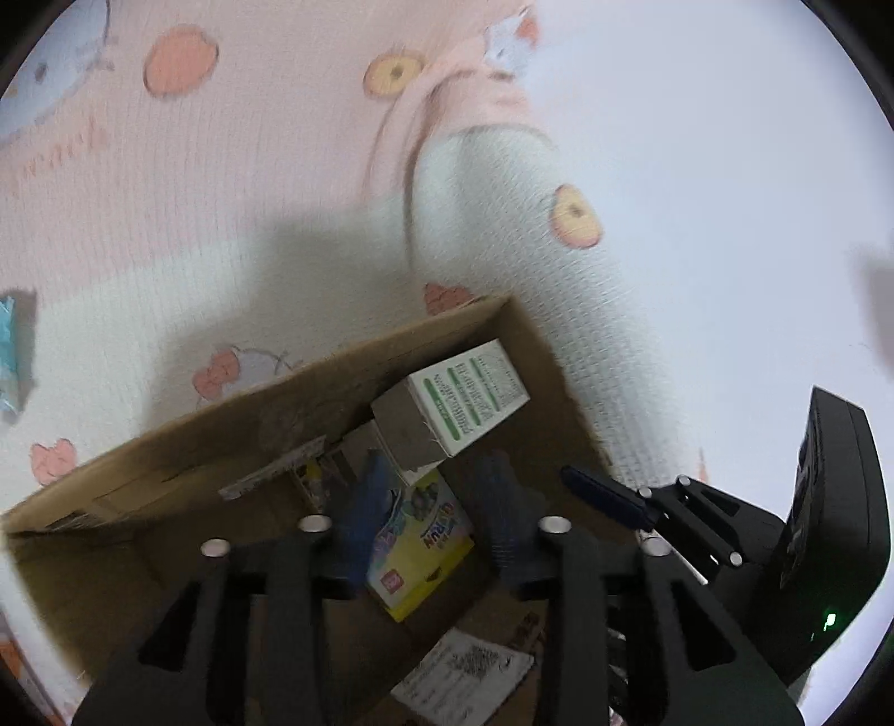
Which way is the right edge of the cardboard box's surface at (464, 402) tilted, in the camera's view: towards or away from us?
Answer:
Away.
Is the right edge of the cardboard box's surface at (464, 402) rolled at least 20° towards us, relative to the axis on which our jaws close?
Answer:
No.
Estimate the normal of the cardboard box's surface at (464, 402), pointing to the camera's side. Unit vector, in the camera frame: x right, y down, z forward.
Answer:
[0.58, -0.40, -0.71]
